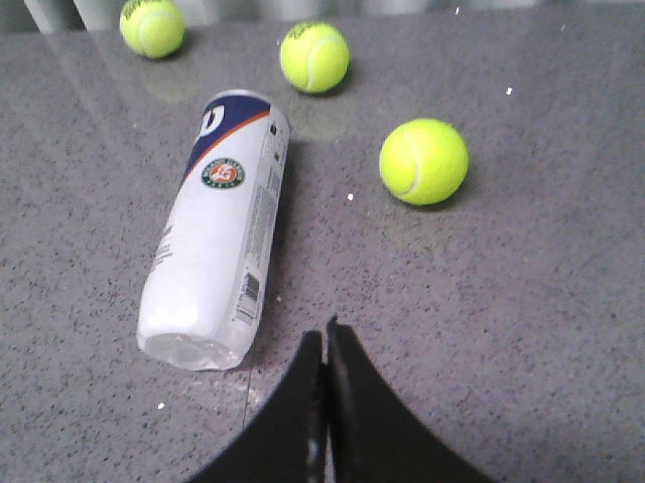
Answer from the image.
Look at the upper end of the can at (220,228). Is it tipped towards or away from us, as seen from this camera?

Away from us

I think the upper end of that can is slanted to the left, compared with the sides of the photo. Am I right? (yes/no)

No

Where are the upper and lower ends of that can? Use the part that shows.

(252,91) and (187,369)

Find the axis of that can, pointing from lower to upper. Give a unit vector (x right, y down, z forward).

(0.06, -0.81, 0.58)

